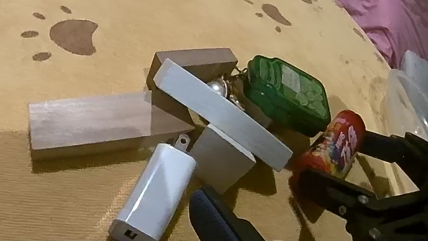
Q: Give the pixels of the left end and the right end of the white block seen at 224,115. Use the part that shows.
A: 158,69 and 286,163
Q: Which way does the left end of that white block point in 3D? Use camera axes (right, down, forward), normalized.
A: (-0.76, -0.52, -0.38)
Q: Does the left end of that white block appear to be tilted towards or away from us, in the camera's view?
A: towards
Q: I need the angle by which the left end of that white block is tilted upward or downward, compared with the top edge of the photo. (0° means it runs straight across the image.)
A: up by 36°
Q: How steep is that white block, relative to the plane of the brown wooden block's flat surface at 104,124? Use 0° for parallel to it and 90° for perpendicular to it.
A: 14°
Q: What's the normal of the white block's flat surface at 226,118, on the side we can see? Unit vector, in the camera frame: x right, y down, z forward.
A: (0.27, 0.28, -0.92)
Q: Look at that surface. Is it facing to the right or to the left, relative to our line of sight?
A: right
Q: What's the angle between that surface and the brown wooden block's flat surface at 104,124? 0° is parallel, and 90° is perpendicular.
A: 50°
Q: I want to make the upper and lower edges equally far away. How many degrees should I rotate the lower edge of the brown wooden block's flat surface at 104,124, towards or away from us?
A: turn it away from us by 32°
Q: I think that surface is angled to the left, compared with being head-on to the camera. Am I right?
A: no
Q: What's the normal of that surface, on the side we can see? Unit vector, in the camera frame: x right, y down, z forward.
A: (0.42, -0.53, -0.73)
